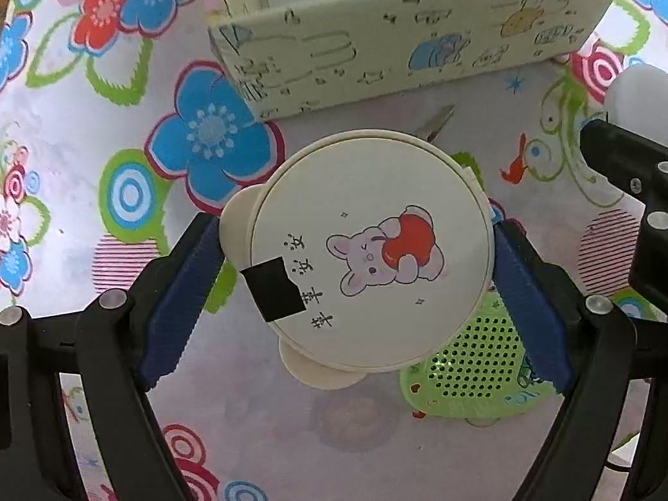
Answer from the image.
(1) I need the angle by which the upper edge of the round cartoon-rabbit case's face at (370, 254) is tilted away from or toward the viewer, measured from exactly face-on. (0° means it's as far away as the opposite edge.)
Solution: Toward the viewer by 5°
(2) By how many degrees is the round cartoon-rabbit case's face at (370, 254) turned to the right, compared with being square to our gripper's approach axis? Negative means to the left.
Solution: -2
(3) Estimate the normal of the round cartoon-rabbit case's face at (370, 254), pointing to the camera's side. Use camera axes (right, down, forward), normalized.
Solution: x=-0.06, y=0.08, z=-0.99
